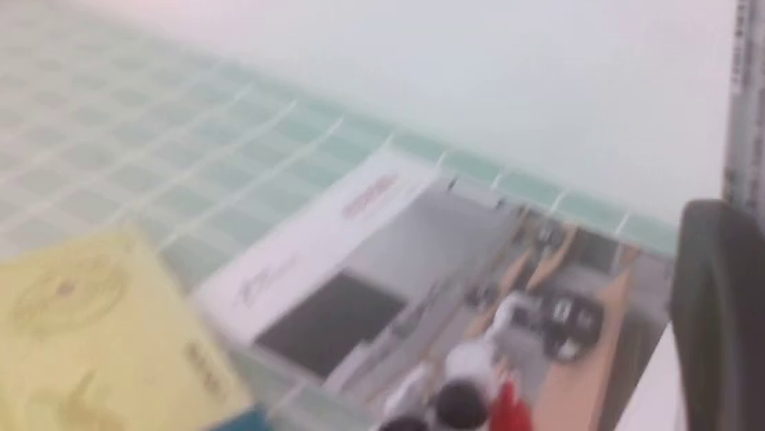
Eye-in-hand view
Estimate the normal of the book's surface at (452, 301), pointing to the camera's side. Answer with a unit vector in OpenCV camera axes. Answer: (0.06, -0.81, -0.58)
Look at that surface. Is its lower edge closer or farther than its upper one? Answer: Closer.
